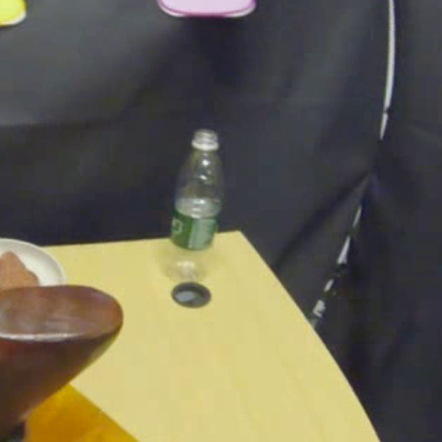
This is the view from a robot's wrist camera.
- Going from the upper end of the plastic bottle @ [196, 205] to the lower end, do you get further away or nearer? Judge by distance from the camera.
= further away
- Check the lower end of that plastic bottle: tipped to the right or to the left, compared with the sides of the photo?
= left
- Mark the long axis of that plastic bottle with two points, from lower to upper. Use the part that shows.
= [181, 281] and [206, 129]
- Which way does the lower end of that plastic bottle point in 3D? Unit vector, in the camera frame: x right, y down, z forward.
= x=-0.16, y=0.94, z=0.31
